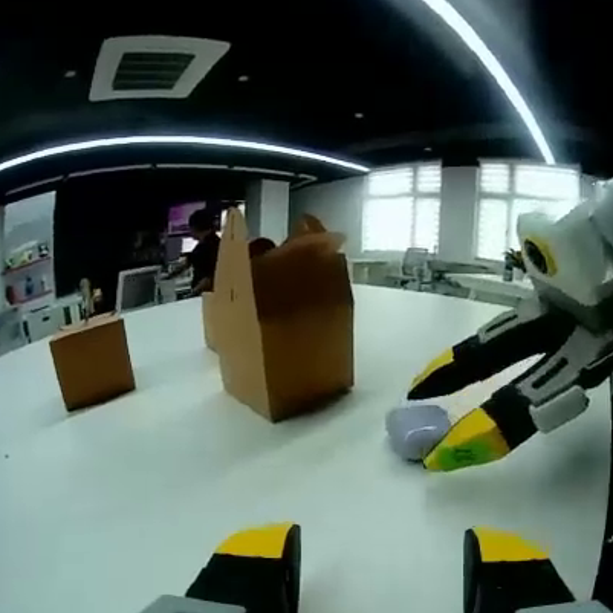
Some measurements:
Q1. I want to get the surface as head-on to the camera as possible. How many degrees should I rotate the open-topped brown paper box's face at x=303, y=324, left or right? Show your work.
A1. Normal (right, down, forward): x=0.60, y=0.08, z=-0.80
Result: turn it 37 degrees left

